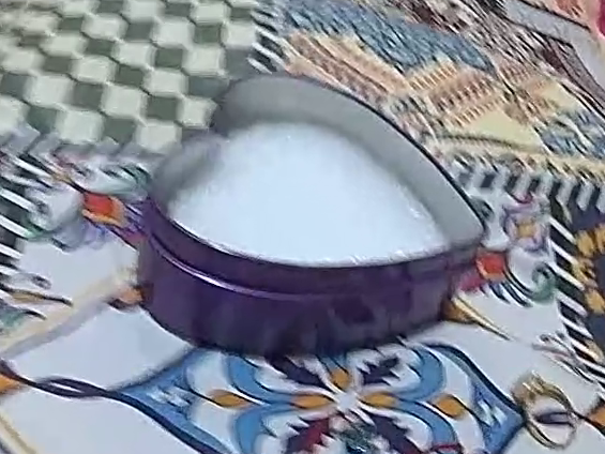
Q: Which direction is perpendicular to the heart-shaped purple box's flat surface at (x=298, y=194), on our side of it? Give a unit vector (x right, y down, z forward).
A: [0.21, -0.70, -0.68]
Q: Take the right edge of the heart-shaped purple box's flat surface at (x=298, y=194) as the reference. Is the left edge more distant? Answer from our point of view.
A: no
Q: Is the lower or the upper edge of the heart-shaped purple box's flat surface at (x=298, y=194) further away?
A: the upper edge
